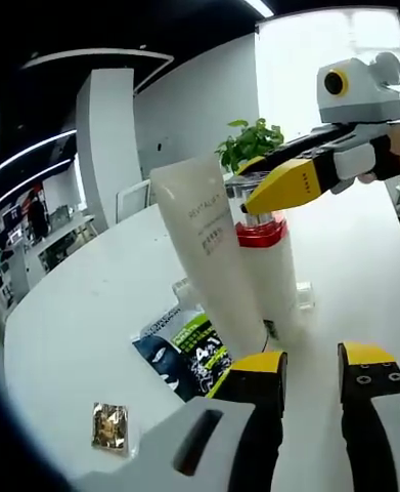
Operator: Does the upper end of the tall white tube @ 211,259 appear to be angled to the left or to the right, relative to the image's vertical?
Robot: To the left.
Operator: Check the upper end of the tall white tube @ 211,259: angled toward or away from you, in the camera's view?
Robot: Toward me.
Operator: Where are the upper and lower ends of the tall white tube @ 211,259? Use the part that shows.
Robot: 183,158 and 254,354
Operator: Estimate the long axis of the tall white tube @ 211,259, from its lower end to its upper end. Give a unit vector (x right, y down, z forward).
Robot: [-0.33, -0.88, -0.33]
